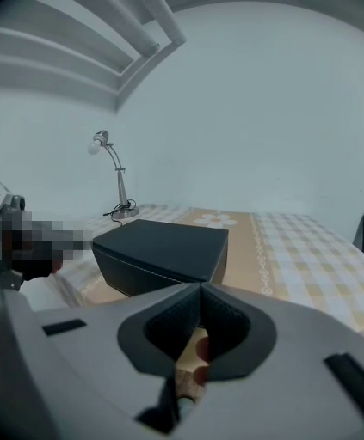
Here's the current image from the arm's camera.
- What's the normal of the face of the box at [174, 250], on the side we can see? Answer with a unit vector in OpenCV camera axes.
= [-0.05, -0.94, -0.33]
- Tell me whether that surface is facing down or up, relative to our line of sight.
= up
